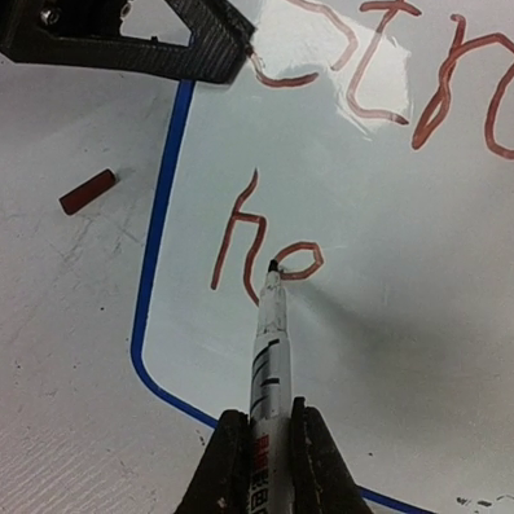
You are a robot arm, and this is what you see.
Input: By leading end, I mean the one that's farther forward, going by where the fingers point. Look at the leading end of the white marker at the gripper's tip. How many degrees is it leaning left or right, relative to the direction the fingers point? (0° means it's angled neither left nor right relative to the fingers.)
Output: 2 degrees right
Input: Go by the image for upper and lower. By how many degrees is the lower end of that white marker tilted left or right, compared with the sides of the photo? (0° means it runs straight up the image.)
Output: 2 degrees left
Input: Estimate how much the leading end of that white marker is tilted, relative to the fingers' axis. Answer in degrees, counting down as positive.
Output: 2
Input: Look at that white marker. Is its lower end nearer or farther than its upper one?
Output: Nearer
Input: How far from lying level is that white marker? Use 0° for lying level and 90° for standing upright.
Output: 27 degrees
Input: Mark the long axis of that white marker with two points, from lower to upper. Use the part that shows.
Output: x=267, y=513 and x=274, y=260
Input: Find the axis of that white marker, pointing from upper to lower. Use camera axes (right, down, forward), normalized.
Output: x=-0.05, y=0.51, z=-0.86
